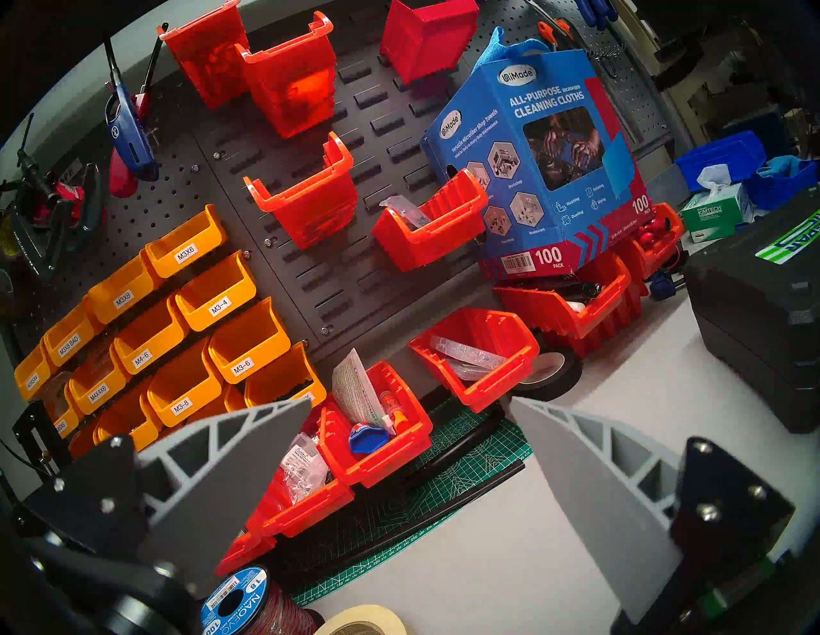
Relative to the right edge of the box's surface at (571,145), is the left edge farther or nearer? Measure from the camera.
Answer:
nearer
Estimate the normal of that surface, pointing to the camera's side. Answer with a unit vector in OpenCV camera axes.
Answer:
x=0.31, y=0.07, z=-0.95
